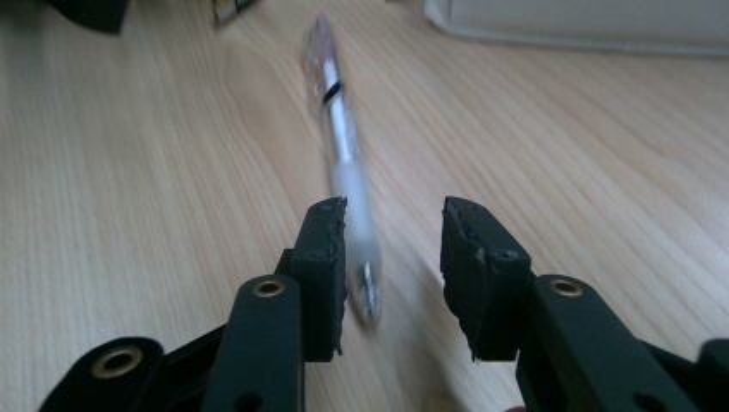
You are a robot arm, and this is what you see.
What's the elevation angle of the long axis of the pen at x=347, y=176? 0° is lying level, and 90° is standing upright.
0 deg
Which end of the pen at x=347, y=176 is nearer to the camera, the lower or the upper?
lower
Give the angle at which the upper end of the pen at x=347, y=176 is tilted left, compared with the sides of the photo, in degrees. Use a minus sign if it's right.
12
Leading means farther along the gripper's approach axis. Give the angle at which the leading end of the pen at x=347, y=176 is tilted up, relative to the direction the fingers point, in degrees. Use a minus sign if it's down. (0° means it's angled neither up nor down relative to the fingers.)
39
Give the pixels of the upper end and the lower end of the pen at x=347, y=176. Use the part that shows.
x=312, y=17 and x=379, y=326
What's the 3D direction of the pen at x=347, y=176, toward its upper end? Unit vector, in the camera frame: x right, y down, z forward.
[-0.19, -0.82, 0.53]
